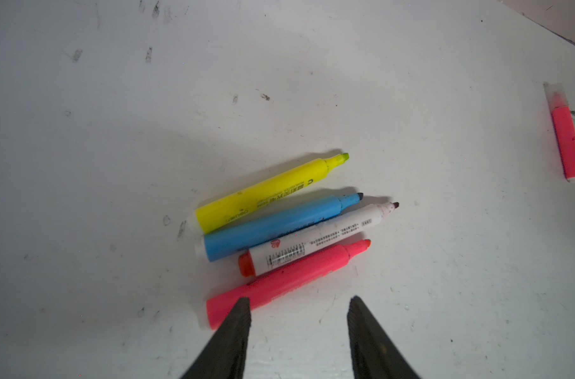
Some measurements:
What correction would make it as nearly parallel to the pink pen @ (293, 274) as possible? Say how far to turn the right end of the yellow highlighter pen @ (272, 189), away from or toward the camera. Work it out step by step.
Ends: right (348, 155); left (188, 226)
Axis, left to right (right, down, forward): [0.87, -0.38, 0.31]
Other ends: right (370, 242); left (206, 311)
Other axis, left to right: [0.93, -0.24, 0.29]
Result: Turn it 2° toward the camera.
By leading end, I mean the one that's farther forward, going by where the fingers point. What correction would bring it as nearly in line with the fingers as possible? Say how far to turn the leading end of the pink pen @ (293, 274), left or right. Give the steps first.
Ends: right (370, 242); left (206, 311)
Axis, left to right (right, down, forward): [0.93, -0.24, 0.29]
Fingers: [0.03, -0.47, 0.88]
Result: Turn it 67° left.
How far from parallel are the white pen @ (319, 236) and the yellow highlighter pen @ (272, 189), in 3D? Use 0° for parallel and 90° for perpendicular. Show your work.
Ends: left (240, 269); right (398, 203)
Axis, right to left (right, down, forward): [-0.92, 0.26, -0.30]
Other ends: right (348, 155); left (188, 226)
Other axis, left to right: [0.87, -0.38, 0.31]
Result: 7°.
